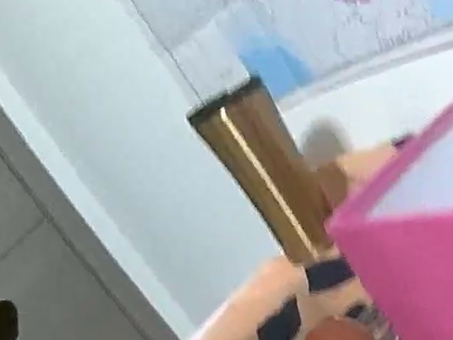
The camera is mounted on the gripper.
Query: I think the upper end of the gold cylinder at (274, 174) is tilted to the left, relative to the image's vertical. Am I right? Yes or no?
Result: Yes.
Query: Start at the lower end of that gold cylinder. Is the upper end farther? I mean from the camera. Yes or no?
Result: No.
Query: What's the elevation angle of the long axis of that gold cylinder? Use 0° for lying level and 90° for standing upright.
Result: 86 degrees.
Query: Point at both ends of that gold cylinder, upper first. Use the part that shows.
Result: (226, 90) and (320, 259)
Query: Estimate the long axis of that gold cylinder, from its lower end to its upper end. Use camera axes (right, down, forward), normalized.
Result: (-0.50, -0.85, -0.14)
